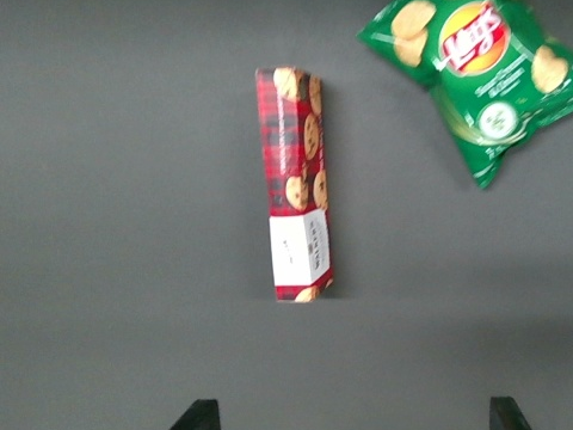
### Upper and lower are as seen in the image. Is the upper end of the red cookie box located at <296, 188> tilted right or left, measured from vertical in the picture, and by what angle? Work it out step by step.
Ends: upper <288, 67>; lower <304, 301>
Result: 4° left

